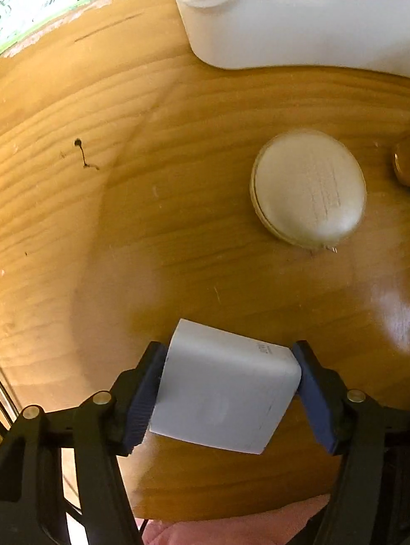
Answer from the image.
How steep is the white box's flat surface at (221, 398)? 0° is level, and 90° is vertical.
4 deg.

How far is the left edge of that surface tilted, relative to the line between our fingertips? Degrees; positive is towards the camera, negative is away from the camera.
1

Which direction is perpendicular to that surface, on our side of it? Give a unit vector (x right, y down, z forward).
x=-0.05, y=0.05, z=-1.00

